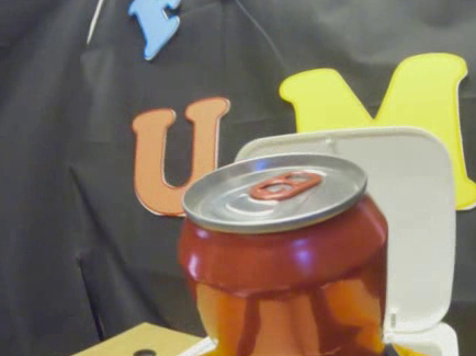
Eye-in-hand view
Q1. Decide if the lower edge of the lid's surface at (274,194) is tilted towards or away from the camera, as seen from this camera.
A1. Towards.

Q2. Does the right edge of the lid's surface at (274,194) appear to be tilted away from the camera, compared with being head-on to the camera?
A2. No.

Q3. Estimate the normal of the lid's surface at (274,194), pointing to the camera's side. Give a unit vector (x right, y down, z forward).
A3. x=-0.20, y=-0.90, z=-0.38

